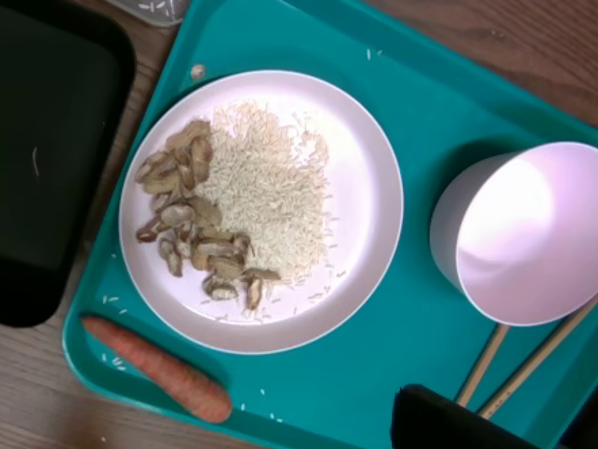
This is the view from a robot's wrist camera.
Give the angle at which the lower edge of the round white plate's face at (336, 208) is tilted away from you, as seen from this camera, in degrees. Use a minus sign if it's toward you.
12
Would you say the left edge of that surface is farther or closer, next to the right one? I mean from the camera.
closer
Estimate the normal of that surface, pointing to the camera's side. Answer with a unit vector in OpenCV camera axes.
x=0.34, y=0.23, z=-0.91
